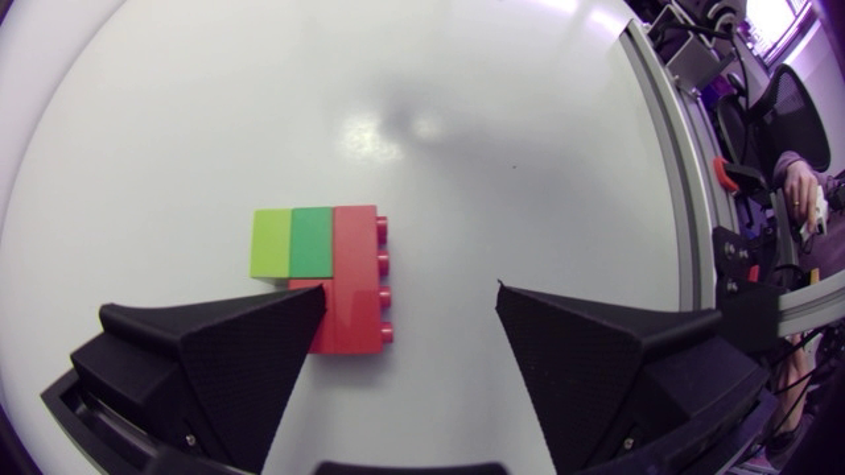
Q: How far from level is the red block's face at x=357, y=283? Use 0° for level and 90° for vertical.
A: 2 degrees.
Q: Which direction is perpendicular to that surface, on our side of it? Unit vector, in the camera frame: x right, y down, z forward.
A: x=0.16, y=-0.23, z=-0.96
